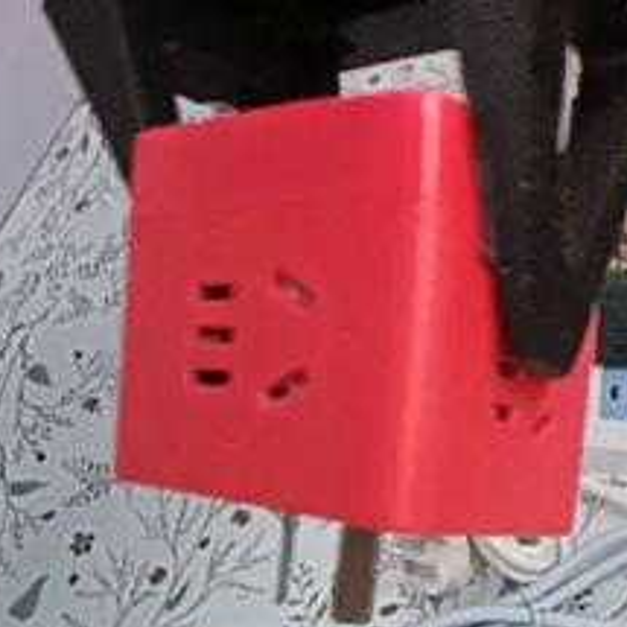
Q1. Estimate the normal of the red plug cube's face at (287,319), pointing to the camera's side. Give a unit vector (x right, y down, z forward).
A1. [-0.58, -0.16, -0.80]

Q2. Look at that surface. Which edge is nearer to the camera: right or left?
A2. the right edge

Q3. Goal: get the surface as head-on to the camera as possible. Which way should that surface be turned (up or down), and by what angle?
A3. turn it down by 11 degrees

